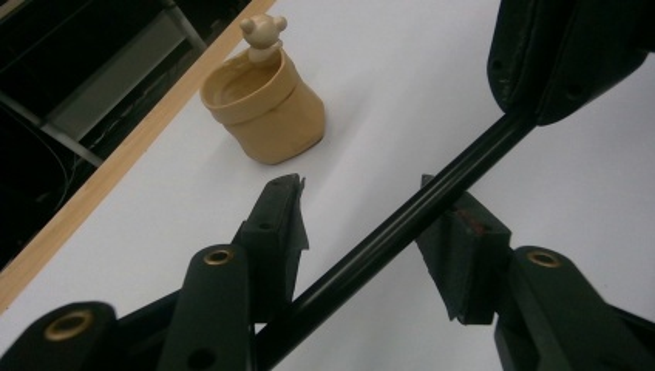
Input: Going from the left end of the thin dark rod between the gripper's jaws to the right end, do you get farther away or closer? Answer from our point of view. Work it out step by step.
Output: Ends: right (532, 111); left (253, 361)
Axis, left to right (right, down, forward): (0.76, -0.64, 0.11)
Result: Farther away
